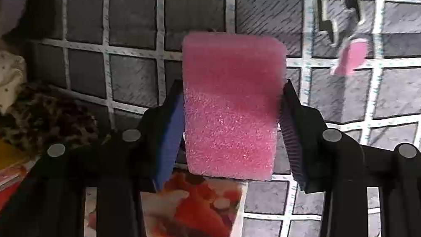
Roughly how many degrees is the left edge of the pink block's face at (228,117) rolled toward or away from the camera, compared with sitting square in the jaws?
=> 5° away from the camera
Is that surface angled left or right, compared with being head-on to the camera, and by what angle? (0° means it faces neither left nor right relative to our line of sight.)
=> 7° left
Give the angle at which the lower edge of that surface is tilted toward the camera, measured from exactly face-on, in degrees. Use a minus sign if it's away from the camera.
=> -29
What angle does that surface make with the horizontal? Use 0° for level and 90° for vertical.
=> 8°
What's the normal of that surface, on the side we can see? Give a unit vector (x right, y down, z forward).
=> x=-0.17, y=0.49, z=-0.86
